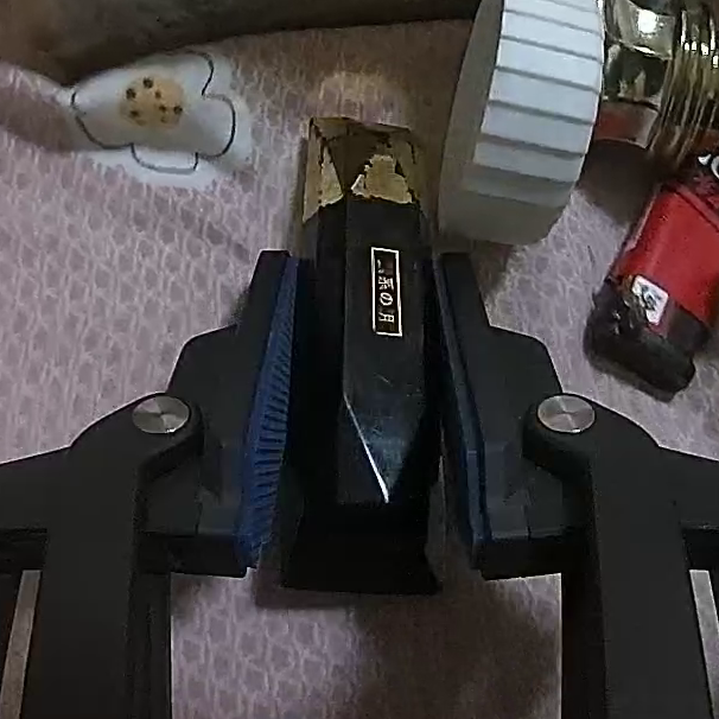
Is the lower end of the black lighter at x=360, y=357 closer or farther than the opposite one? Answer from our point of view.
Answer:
Closer.
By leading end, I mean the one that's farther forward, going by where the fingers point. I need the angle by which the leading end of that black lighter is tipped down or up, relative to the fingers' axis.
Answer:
Up by 33 degrees.
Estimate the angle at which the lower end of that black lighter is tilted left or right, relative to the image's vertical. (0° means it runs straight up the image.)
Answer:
0 degrees.
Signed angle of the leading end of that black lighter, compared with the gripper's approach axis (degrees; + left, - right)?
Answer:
0
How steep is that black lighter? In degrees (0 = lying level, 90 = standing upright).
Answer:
10 degrees.
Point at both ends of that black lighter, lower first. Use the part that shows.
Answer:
x=358, y=593 and x=362, y=118
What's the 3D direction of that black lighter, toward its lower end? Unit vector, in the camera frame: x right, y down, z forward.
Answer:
x=-0.01, y=0.94, z=-0.35
